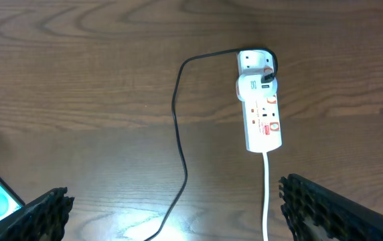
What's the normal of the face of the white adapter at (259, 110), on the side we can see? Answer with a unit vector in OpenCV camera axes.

x=0.02, y=-0.04, z=-1.00

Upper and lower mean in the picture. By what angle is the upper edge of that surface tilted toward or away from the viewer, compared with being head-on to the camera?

5° away from the viewer

